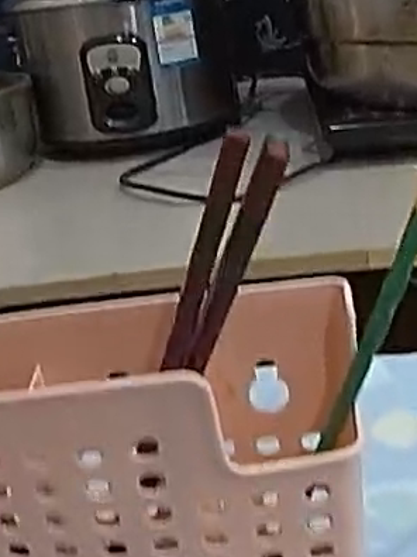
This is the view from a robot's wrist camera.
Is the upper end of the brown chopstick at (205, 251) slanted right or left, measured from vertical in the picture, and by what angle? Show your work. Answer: Ends: upper (239, 130); lower (171, 373)
Result: 16 degrees right.
